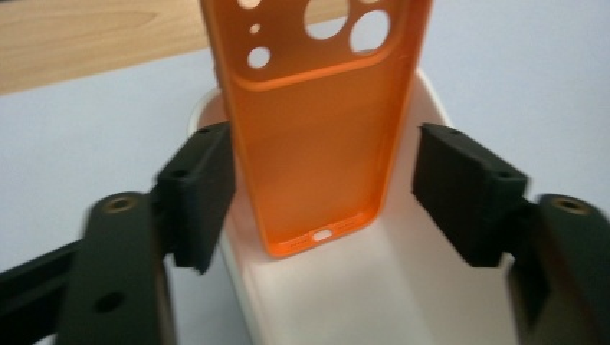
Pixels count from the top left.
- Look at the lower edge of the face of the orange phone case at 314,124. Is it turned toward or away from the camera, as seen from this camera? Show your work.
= Normal (right, down, forward): x=0.33, y=0.67, z=-0.67
Result: Away.
